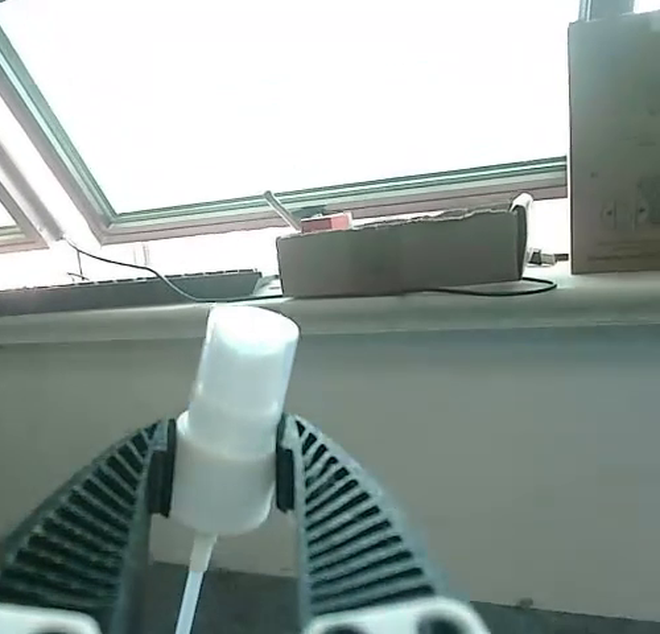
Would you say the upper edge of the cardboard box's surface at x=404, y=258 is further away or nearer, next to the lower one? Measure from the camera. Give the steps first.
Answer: Normal (right, down, forward): x=-0.29, y=0.32, z=-0.90
Result: Nearer
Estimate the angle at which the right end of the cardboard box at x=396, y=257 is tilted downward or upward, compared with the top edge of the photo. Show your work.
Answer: Ends: right x=527, y=243; left x=279, y=270
Result: 6 deg up
